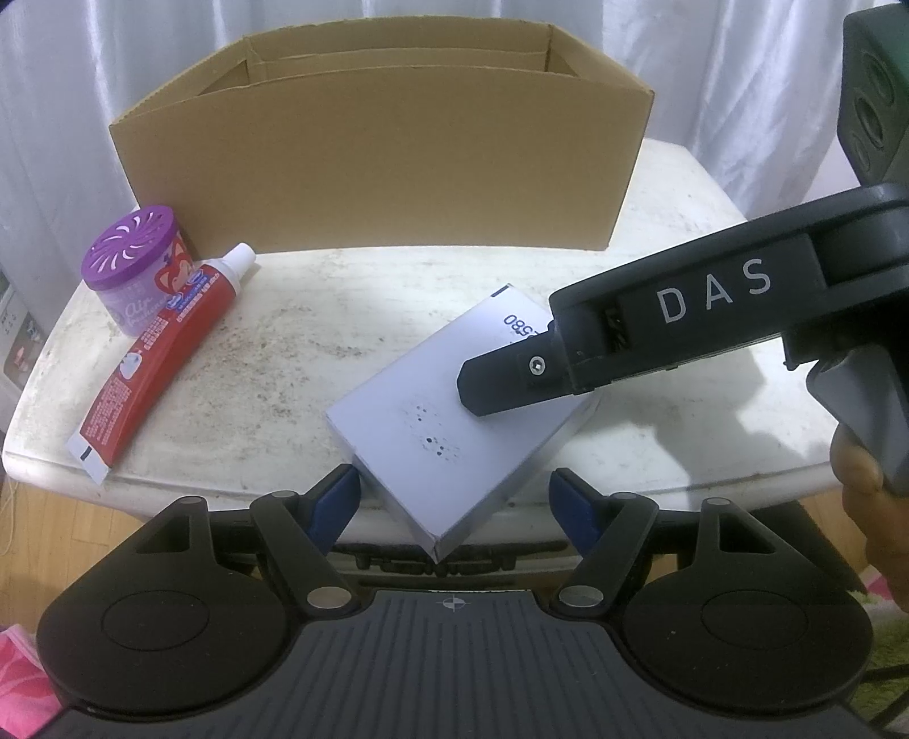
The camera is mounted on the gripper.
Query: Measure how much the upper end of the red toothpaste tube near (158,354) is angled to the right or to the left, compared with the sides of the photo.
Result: Right by 36 degrees.
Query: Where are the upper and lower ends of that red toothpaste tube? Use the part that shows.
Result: (248,246) and (83,473)
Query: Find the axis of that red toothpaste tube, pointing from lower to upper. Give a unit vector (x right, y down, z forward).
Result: (0.45, -0.78, 0.43)
